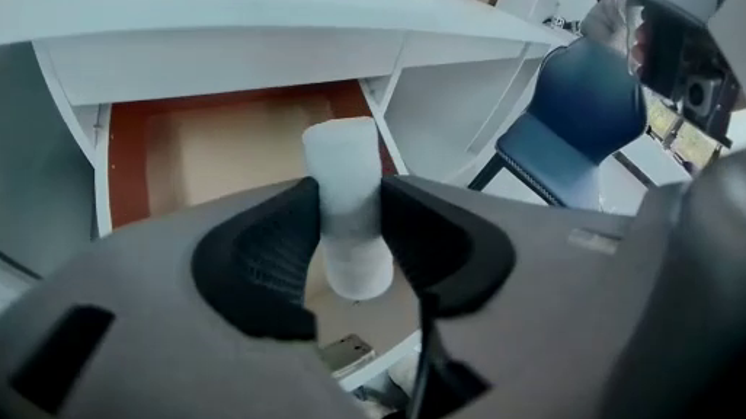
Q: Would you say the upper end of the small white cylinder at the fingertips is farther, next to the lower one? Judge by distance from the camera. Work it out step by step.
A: Ends: upper column 340, row 118; lower column 361, row 301
Axis, lower to upper (right, down, forward): [-0.06, -0.80, -0.60]
Result: no
